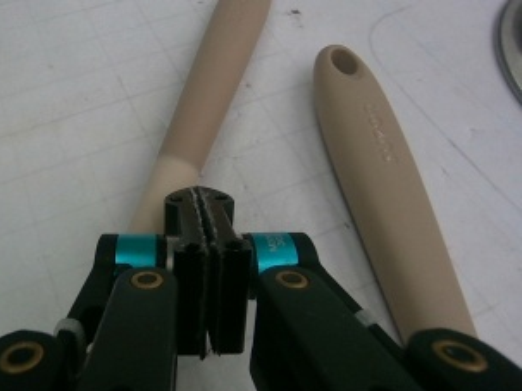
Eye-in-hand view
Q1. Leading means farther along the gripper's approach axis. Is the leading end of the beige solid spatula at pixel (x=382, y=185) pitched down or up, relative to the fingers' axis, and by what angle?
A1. up by 47°

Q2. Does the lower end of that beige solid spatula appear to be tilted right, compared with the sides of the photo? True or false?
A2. true

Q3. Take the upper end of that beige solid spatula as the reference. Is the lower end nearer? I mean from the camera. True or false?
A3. true

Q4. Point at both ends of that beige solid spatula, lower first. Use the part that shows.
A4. (x=438, y=338) and (x=330, y=45)

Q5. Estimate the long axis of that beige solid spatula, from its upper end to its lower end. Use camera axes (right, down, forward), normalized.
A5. [0.18, 0.89, -0.42]

